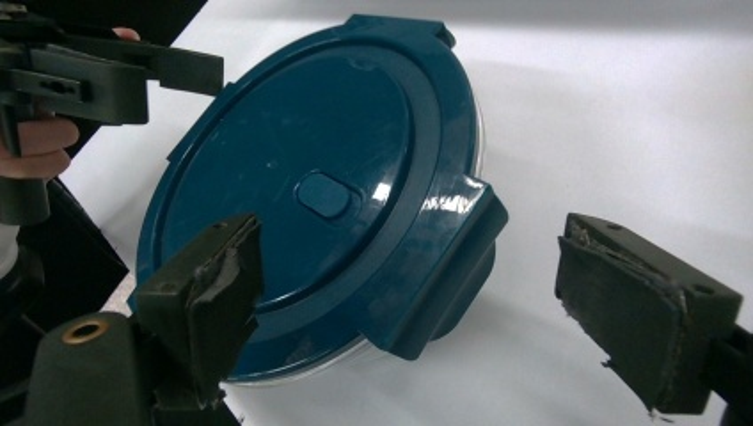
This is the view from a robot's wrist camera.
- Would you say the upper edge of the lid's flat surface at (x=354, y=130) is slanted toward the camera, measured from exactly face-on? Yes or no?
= No.
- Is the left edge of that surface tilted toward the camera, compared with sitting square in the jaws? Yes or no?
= No.
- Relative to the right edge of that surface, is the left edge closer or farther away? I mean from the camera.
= Farther away.
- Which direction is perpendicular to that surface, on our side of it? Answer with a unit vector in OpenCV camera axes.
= (-0.45, -0.43, -0.78)
